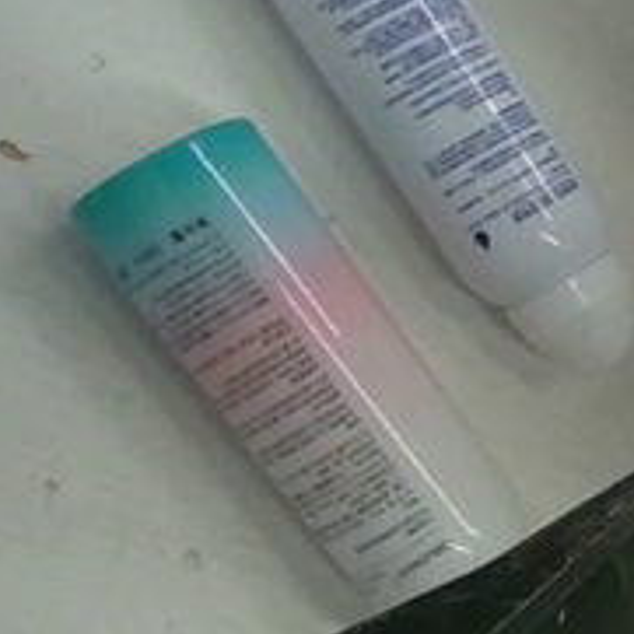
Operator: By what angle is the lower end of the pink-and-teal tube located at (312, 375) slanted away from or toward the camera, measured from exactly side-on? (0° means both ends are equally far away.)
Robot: 2 deg away.
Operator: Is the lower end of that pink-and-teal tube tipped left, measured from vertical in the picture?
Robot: Nope.
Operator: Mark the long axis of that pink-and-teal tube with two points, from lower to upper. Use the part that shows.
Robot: (457, 581) and (156, 151)
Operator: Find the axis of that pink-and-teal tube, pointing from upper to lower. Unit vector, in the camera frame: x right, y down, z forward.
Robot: (0.53, 0.85, 0.00)
